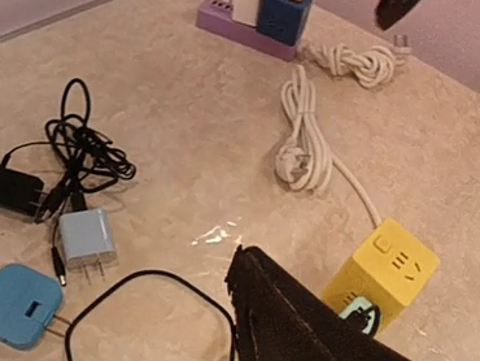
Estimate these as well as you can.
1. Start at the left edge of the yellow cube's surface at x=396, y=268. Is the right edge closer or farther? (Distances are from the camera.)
farther
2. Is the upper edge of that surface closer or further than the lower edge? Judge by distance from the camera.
further
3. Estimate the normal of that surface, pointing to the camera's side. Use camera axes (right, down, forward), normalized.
(0.19, -0.62, -0.76)
